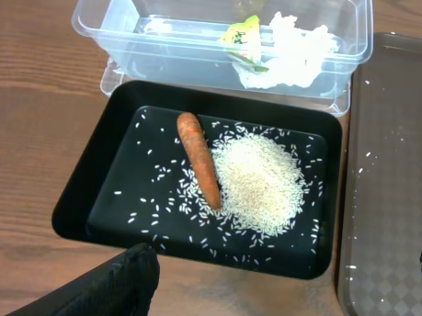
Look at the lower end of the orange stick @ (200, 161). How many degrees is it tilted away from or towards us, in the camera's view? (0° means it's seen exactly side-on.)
towards us by 20°
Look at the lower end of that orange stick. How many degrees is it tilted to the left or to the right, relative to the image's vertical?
to the right by 18°
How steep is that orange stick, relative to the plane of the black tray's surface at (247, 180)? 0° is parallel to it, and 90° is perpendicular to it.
6°
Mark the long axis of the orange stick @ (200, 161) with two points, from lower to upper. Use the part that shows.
(216, 209) and (184, 113)
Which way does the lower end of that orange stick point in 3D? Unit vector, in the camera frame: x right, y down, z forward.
(0.30, 0.90, -0.33)
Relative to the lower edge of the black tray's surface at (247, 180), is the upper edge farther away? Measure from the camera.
yes
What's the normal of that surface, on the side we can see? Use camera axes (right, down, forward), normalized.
(-0.15, -0.40, -0.90)
